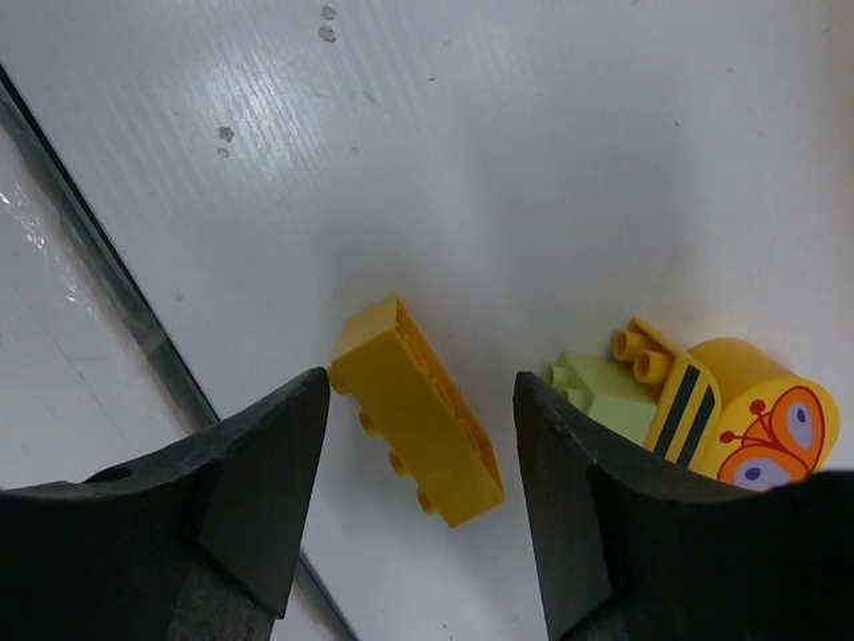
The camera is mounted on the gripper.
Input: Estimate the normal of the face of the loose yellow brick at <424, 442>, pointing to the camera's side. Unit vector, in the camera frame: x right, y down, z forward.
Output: (0.05, 0.34, -0.94)
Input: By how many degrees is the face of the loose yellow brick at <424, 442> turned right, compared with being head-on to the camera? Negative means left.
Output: 3
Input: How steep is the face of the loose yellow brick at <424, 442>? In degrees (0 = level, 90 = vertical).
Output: 1 degree
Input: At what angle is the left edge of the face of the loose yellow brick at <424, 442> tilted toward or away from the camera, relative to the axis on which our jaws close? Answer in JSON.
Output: {"direction": "toward", "degrees": 5}
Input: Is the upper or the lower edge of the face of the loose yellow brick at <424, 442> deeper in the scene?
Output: The lower edge
